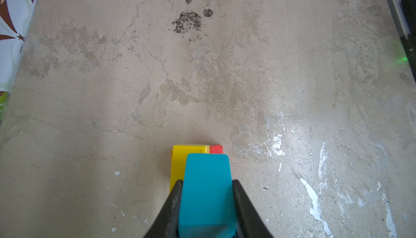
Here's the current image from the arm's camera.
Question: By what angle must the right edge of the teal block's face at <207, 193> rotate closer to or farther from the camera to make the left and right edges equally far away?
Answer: Turn it closer to the camera by 4°

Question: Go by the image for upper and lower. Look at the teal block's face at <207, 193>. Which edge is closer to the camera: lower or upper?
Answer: The lower edge

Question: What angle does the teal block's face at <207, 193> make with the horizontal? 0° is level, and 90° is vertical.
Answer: 41°

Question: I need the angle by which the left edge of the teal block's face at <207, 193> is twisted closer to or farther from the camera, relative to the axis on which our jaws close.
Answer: Closer to the camera by 3°

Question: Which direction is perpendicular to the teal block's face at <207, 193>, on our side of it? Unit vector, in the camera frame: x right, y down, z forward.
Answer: x=0.07, y=-0.75, z=-0.65

